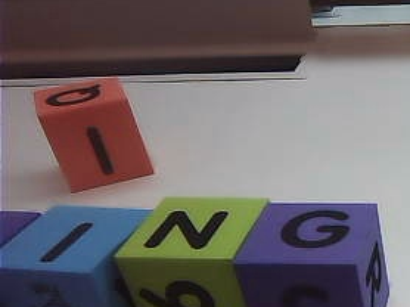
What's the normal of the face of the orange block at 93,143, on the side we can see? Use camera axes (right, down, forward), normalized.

x=0.15, y=0.35, z=-0.93

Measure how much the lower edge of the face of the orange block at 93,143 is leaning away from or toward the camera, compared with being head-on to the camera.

Away from the camera by 20 degrees.

